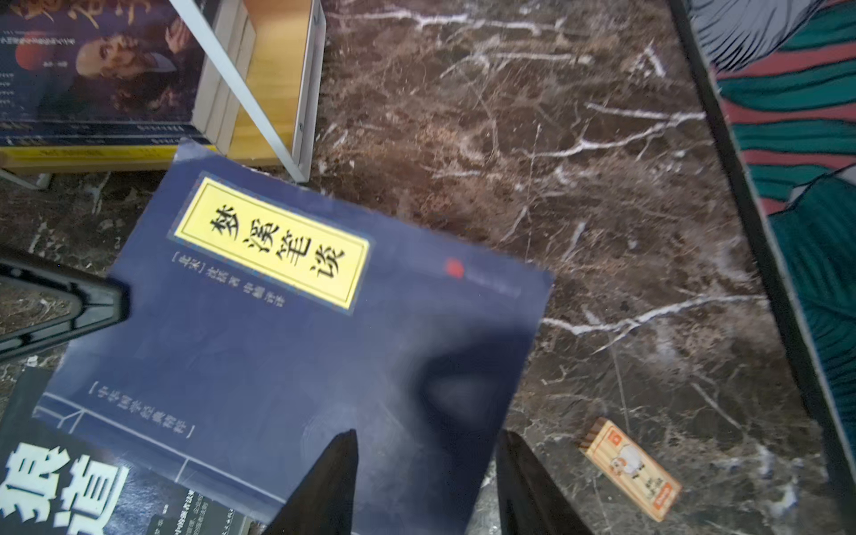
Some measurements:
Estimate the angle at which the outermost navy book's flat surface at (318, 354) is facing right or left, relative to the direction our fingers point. Left by 1 degree.
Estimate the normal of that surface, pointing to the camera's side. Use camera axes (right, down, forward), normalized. x=0.01, y=-0.22, z=-0.98
